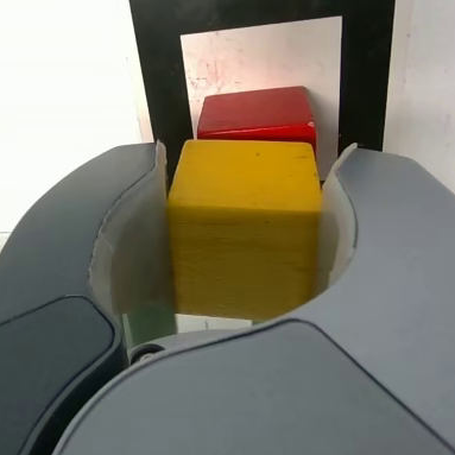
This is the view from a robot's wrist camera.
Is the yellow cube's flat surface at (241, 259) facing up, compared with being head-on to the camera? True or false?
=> false
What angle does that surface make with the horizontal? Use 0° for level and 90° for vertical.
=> 6°
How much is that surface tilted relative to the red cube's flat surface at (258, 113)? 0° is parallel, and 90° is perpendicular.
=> 85°
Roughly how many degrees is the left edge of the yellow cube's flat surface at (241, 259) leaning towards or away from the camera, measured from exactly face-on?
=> 4° away
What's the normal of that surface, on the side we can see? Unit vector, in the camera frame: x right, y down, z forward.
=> [-0.08, 0.50, -0.86]
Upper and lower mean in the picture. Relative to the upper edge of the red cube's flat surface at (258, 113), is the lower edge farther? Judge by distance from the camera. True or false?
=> false
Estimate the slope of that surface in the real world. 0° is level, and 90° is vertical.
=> 90°
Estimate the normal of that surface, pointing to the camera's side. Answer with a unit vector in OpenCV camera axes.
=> [-0.08, -0.82, -0.57]
